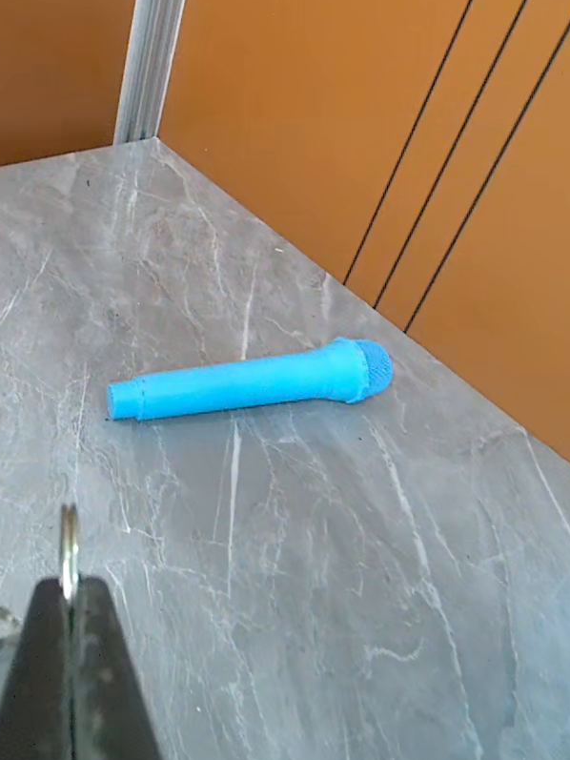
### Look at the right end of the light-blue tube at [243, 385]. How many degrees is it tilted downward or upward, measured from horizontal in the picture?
8° up.

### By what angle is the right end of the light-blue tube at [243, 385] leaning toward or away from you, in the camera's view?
26° away.

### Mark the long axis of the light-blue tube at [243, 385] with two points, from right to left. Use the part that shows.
[392, 365] and [108, 403]

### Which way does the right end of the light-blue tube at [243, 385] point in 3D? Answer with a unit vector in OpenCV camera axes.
[0.87, -0.14, 0.47]

